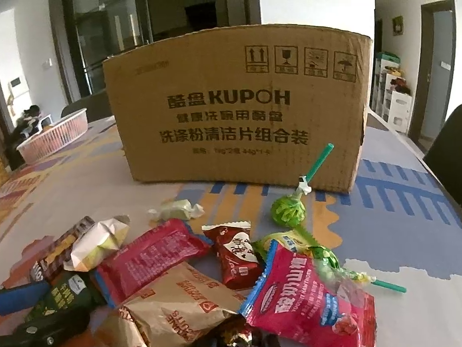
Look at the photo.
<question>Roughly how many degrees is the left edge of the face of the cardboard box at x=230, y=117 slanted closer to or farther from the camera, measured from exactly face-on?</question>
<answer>16° farther</answer>
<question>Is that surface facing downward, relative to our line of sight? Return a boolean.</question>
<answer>true</answer>
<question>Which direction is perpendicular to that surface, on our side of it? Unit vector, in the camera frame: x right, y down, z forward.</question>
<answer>[-0.25, 0.50, -0.83]</answer>
